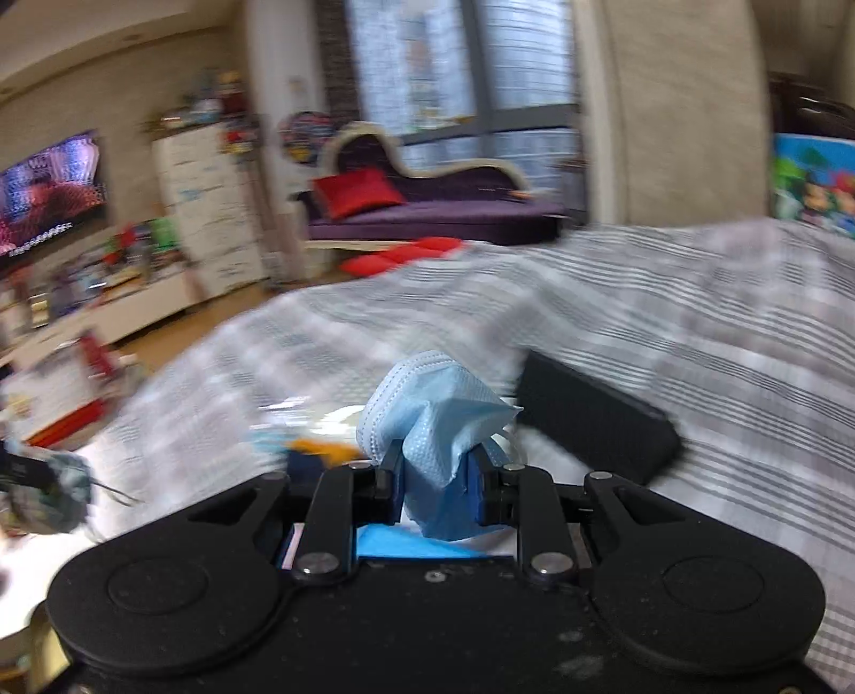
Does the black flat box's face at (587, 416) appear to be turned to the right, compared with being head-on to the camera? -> no
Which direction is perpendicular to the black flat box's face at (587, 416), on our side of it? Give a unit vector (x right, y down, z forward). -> x=-0.86, y=-0.16, z=-0.48
